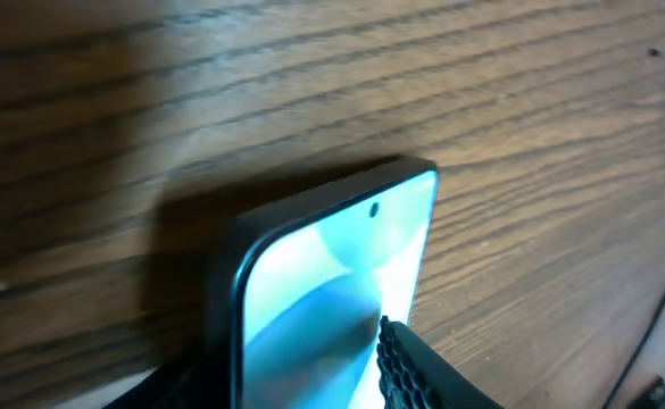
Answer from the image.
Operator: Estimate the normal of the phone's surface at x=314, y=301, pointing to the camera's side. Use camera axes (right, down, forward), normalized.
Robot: x=0.67, y=0.28, z=-0.68
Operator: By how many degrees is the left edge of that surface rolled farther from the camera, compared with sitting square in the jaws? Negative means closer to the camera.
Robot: -39
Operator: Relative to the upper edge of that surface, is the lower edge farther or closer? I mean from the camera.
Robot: farther
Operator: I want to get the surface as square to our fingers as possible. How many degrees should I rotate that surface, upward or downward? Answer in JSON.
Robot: {"turn": "down", "degrees": 6}
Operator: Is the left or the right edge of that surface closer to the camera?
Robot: the left edge
